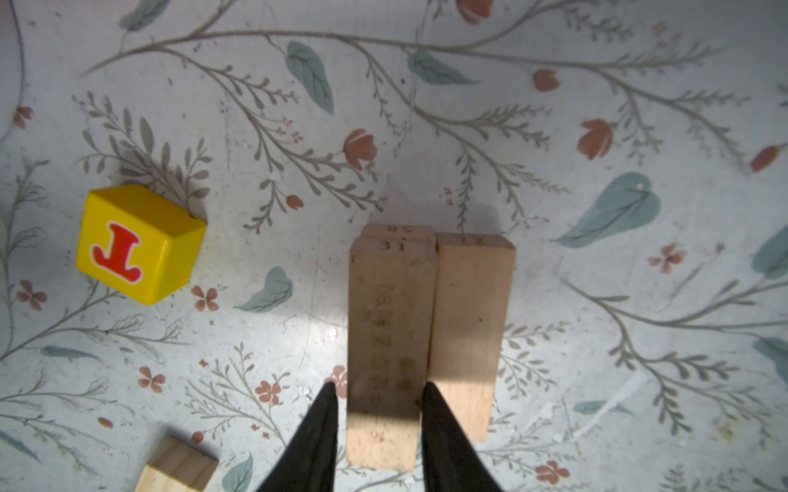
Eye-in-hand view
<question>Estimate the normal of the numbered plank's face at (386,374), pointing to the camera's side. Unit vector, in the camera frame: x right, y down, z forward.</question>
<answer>x=-0.03, y=0.33, z=-0.95</answer>
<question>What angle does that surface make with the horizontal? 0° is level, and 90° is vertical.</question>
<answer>1°</answer>
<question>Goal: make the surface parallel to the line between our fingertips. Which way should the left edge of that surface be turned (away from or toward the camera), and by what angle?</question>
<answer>turn it 5° toward the camera</answer>
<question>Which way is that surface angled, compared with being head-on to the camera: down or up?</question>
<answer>down</answer>
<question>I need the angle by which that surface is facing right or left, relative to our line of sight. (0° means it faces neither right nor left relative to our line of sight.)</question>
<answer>4° left</answer>
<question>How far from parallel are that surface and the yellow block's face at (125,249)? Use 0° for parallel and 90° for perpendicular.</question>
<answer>2°</answer>
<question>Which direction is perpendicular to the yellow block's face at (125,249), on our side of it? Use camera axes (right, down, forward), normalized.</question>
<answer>x=-0.03, y=0.30, z=-0.95</answer>
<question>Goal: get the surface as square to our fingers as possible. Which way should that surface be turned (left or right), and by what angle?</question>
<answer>turn it 5° right</answer>
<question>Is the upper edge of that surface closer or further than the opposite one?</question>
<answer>closer</answer>
